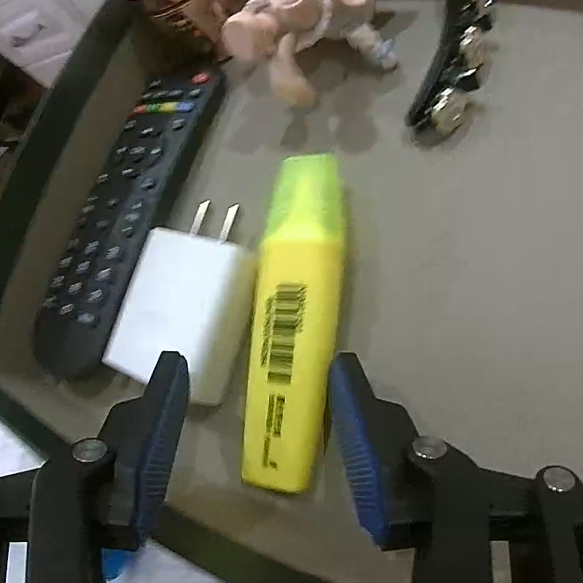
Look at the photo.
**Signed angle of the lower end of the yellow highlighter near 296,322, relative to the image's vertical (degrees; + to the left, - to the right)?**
7

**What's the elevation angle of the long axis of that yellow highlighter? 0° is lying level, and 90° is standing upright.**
4 deg.

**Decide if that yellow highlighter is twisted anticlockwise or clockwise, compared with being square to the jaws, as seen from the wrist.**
Clockwise.

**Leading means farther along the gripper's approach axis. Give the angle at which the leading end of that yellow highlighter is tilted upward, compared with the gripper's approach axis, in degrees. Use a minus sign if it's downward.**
62

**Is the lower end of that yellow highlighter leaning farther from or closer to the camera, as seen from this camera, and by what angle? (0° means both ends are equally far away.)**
Closer by 6 deg.

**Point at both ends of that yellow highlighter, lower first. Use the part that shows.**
272,490 and 316,153

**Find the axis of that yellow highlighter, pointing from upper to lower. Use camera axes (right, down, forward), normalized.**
x=-0.12, y=0.98, z=-0.15

